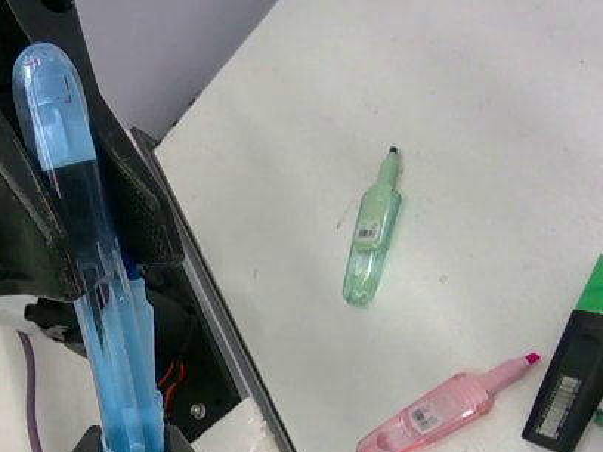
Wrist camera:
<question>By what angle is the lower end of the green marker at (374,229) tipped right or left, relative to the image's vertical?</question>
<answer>14° left</answer>
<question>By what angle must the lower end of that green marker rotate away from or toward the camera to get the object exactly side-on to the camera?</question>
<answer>Turn it 19° away from the camera</answer>
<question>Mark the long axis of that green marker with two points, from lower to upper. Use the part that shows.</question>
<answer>(355,305) and (394,148)</answer>
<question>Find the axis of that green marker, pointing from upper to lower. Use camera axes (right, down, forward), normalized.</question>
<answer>x=-0.21, y=0.93, z=-0.30</answer>
